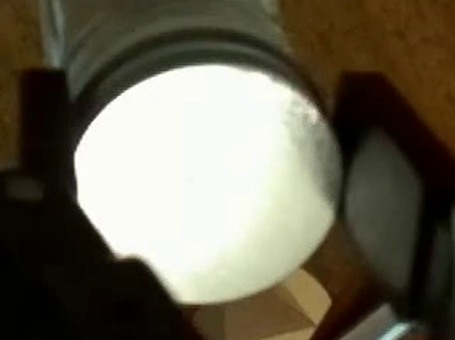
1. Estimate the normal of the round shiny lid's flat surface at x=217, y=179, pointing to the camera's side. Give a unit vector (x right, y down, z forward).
[0.20, 0.41, -0.89]
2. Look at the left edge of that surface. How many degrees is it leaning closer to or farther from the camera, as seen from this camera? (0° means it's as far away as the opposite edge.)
12° closer.
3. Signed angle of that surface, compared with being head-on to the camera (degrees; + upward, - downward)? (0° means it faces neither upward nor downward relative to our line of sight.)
-25
